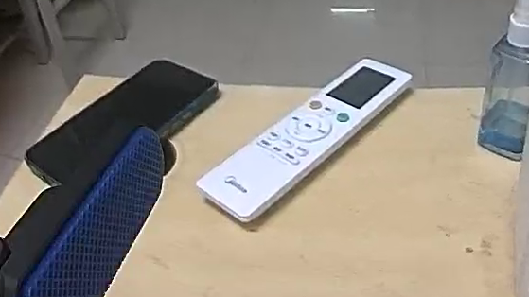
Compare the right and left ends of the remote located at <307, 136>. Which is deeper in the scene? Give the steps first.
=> Ends: right <399, 61>; left <214, 210>
Axis, left to right (right, down, forward): (0.69, -0.54, 0.48)
Result: The right end
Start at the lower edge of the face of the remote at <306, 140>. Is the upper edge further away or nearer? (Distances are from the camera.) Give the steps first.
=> Normal (right, down, forward): (-0.09, -0.73, -0.68)
Result: Further away
